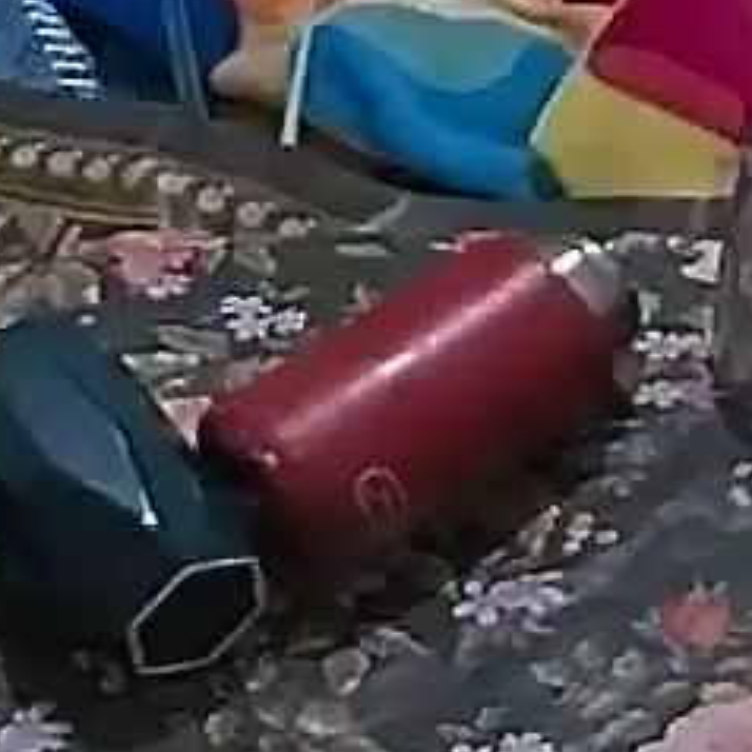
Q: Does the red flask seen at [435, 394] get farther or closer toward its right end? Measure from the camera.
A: Farther
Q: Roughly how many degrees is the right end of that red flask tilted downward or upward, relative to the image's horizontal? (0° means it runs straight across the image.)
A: 36° up
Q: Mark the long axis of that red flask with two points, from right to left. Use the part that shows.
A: [616, 258] and [250, 522]
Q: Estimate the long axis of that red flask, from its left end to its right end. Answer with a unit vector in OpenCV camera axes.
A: (0.73, -0.55, 0.42)
